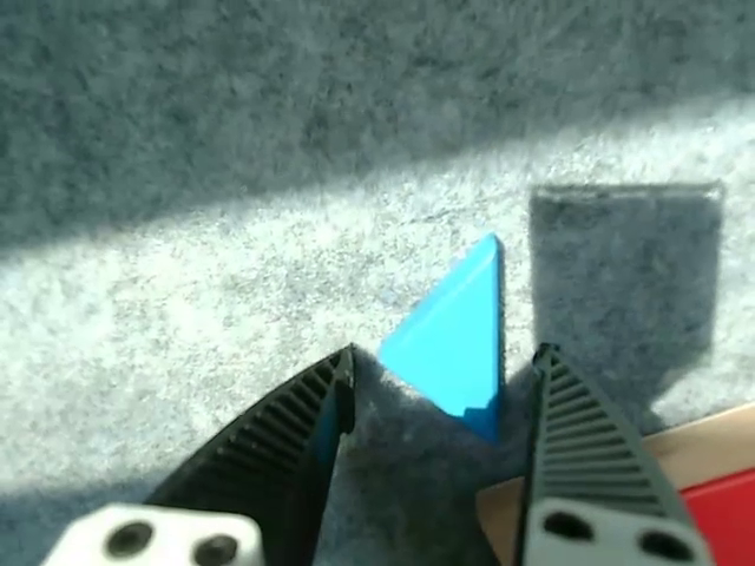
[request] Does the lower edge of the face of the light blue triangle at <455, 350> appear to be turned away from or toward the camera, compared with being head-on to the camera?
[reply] Away
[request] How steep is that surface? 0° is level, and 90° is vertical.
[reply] 2 degrees
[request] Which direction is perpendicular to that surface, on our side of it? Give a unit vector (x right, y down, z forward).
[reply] x=-0.07, y=0.36, z=-0.93
